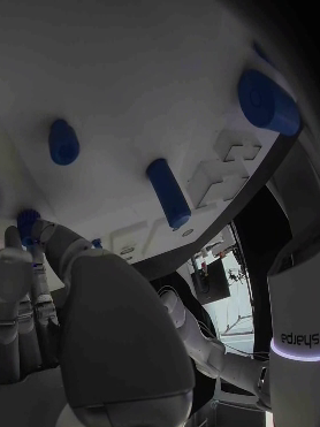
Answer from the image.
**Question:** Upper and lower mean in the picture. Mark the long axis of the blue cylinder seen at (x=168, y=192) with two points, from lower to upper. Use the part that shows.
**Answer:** (x=183, y=225) and (x=152, y=161)

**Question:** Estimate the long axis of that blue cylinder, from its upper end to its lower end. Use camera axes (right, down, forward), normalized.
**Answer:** [0.42, 0.84, -0.33]

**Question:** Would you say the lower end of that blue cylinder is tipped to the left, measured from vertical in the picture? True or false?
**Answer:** false

